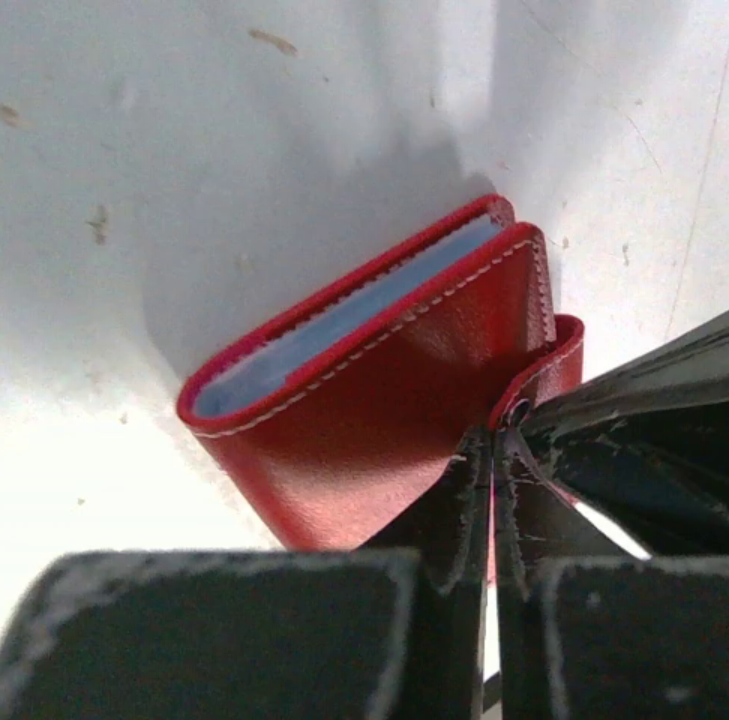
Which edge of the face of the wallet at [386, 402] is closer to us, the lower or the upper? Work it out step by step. Normal (right, down, forward): x=0.45, y=0.44, z=-0.78
Result: the upper edge
